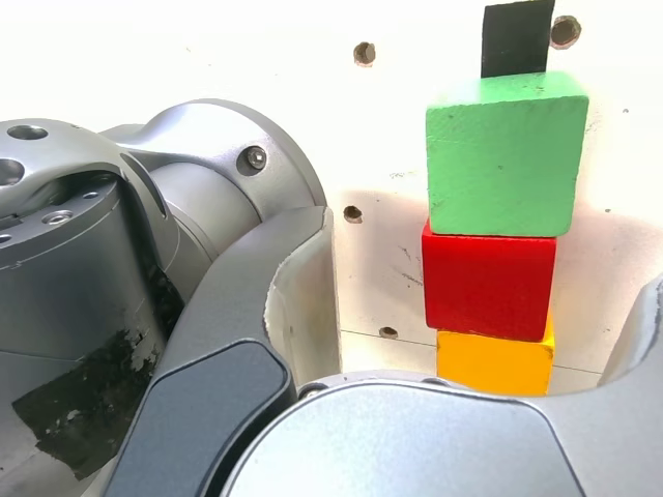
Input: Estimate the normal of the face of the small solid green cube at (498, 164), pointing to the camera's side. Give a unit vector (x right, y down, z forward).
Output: (-0.30, 0.49, -0.82)
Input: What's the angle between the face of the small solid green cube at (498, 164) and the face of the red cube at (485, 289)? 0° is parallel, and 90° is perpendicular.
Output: 3 degrees.
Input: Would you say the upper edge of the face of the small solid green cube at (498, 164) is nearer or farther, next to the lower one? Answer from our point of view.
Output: Nearer.
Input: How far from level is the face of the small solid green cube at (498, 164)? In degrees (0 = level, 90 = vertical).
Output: 3 degrees.
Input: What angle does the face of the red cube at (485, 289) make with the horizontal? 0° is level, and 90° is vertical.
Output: 0 degrees.
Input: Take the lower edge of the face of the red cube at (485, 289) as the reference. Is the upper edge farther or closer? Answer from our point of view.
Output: Closer.
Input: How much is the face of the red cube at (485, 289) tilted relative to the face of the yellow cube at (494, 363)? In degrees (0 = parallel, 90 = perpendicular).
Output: 2 degrees.
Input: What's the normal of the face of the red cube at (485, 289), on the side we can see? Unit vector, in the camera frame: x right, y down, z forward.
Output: (-0.34, 0.51, -0.79)
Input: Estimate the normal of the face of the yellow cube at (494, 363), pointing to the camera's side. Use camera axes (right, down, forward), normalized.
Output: (-0.31, 0.54, -0.79)
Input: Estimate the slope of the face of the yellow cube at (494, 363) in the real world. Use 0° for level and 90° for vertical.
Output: 2 degrees.
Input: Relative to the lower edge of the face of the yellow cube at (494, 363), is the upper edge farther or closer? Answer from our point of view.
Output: Closer.
